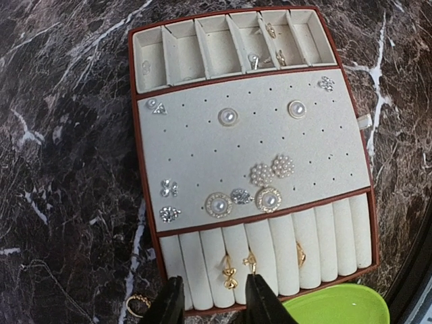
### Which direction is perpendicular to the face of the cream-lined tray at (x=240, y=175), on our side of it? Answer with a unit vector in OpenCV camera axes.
[-0.01, -0.08, -1.00]

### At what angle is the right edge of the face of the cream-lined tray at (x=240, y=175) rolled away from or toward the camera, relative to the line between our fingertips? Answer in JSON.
{"direction": "toward", "degrees": 1}

